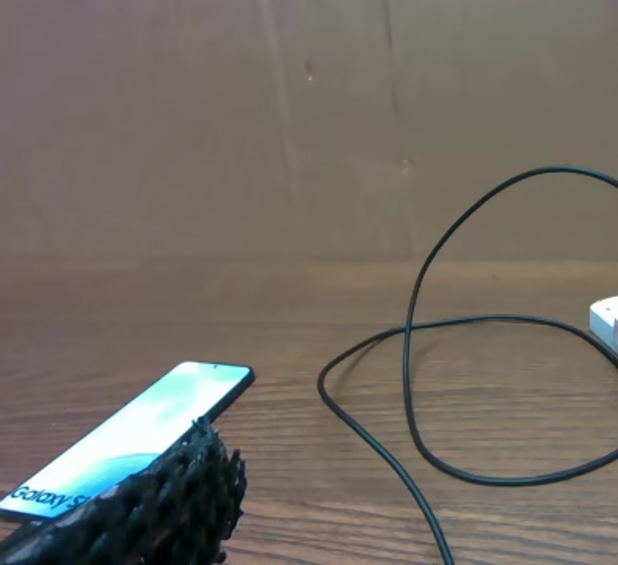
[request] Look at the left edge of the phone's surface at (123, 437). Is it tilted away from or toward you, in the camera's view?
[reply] Away
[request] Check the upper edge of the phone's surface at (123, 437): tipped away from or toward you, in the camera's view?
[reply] Away
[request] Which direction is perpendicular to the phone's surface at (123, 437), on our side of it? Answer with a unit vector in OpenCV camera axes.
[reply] (-0.21, -0.90, -0.39)
